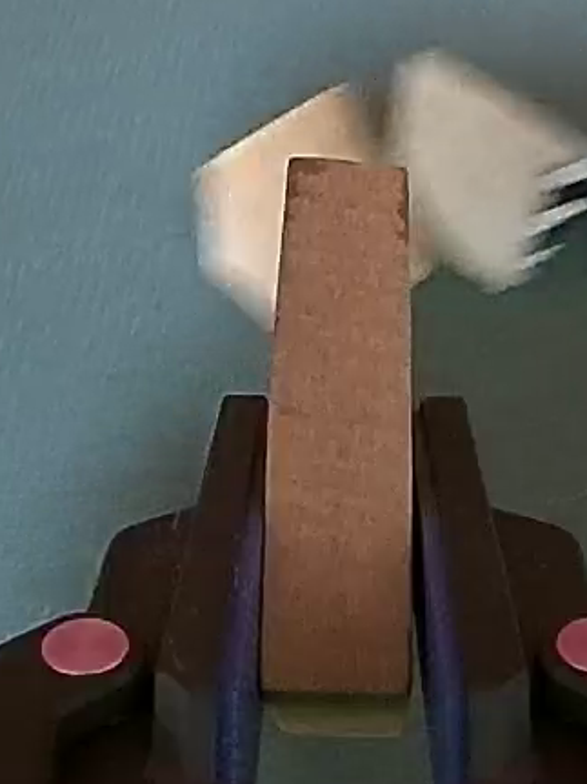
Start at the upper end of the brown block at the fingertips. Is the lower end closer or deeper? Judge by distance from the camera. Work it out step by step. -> Ends: lower (334,699); upper (343,159)
Axis, upper to lower (right, down, forward): [-0.04, 0.92, -0.39]
Result: Closer
